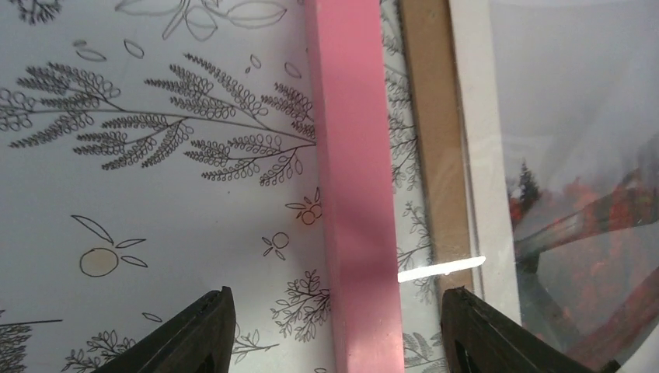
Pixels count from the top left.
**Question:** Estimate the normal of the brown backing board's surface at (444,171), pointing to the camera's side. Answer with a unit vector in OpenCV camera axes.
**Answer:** (0.45, 0.07, -0.89)

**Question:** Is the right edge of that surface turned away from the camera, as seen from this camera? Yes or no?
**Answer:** yes

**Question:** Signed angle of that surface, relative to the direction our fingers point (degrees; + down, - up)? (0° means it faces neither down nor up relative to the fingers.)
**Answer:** -20

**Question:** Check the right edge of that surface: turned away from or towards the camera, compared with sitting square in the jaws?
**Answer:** away

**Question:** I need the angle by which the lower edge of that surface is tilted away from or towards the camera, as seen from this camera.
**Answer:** away by 2 degrees

